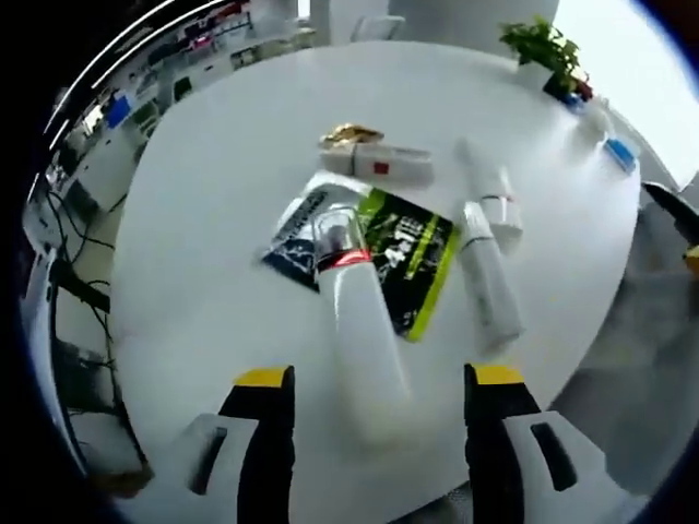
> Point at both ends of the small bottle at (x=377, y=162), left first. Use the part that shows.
(x=319, y=158) and (x=434, y=170)
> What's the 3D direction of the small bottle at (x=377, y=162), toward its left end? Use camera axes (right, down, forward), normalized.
[-0.99, -0.11, 0.11]
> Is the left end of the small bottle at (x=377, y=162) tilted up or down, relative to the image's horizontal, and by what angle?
up by 6°
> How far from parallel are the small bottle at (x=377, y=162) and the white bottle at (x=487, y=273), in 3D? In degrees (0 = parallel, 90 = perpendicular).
77°
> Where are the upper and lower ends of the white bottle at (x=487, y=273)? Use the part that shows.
(x=461, y=204) and (x=506, y=345)
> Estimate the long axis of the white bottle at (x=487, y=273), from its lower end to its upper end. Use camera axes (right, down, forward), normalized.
[-0.08, -0.89, 0.46]
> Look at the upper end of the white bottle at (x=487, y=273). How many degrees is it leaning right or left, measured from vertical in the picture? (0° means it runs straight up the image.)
left by 18°
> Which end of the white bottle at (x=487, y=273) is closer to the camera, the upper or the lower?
lower
